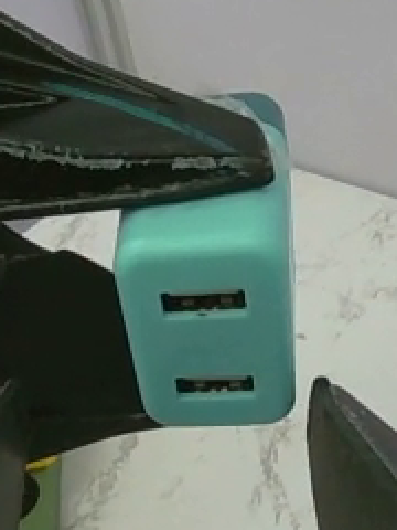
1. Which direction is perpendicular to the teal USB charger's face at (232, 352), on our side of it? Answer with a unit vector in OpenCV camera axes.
[-0.01, 0.59, -0.81]
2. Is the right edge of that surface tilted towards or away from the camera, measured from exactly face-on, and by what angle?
2 degrees away from the camera
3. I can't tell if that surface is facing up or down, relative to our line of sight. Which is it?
down
